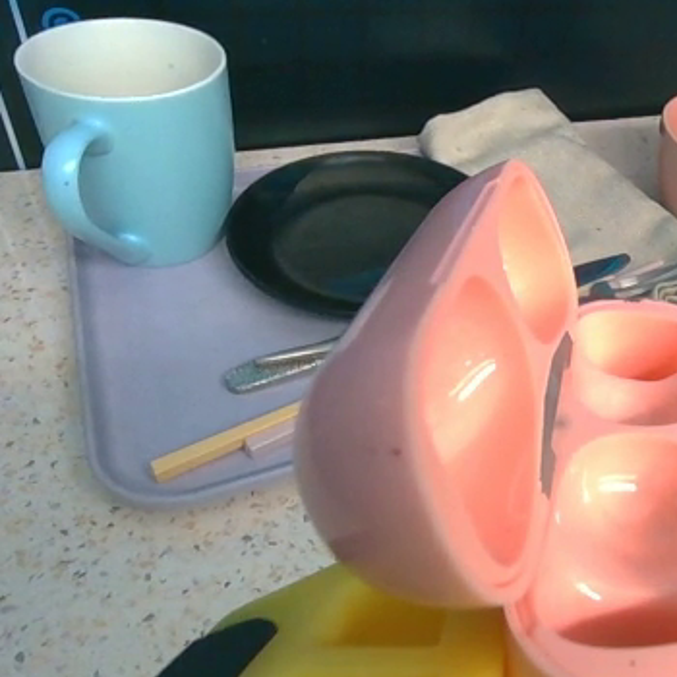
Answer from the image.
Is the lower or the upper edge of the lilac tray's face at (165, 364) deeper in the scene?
upper
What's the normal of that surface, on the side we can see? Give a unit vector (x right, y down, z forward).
x=-0.04, y=-0.70, z=-0.71
